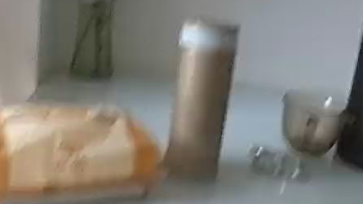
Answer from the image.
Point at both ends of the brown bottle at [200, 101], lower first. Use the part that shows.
[189, 181] and [210, 21]
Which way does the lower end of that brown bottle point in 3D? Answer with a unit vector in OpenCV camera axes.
(-0.12, 0.96, 0.25)
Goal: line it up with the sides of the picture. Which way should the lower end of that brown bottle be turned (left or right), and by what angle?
turn it right by 8°
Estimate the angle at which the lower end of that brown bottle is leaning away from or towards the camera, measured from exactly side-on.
away by 14°
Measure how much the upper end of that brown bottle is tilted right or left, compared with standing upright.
left by 1°
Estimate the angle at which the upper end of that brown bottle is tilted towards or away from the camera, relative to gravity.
away by 1°
